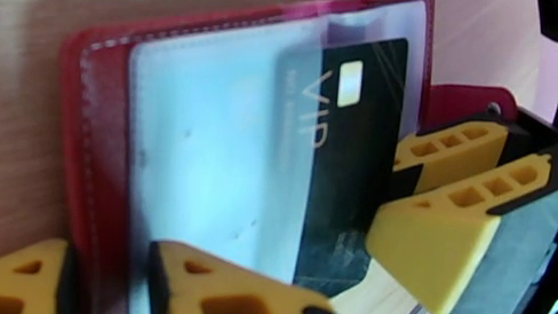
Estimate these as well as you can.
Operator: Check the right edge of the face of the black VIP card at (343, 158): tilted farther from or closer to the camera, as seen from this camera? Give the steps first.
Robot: Normal (right, down, forward): x=0.66, y=0.30, z=-0.69
Result: Farther from the camera.
